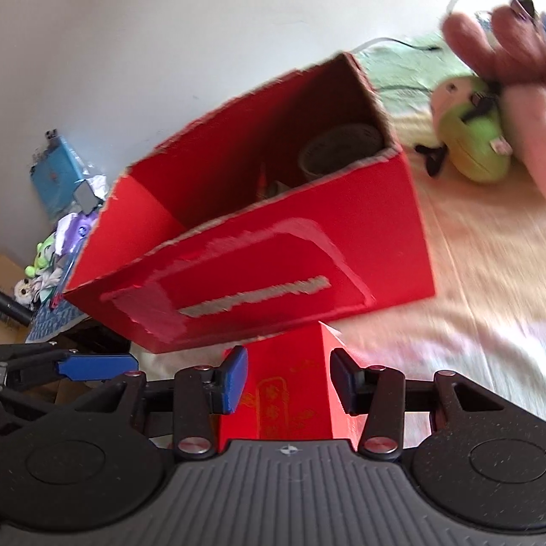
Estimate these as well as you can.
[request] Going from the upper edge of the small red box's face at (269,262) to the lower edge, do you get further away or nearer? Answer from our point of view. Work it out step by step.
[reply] Normal (right, down, forward): x=-0.05, y=0.80, z=-0.59
Result: further away
